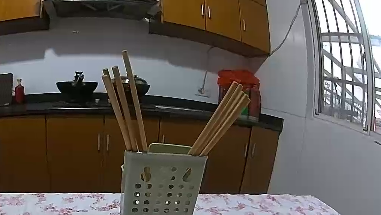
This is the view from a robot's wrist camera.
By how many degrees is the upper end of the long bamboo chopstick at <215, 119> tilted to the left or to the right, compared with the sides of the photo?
right by 32°

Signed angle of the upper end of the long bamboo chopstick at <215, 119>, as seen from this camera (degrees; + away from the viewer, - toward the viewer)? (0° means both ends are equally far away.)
-9

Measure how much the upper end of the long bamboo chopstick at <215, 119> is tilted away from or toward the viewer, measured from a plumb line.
toward by 7°

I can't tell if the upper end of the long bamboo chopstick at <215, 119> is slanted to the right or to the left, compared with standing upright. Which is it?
right

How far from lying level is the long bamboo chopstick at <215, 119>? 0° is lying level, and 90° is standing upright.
65°

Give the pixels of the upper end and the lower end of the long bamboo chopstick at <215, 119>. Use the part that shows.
<237, 82> and <191, 156>

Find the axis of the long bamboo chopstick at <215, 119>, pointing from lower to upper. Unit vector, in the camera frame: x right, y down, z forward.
[0.50, -0.85, -0.16]

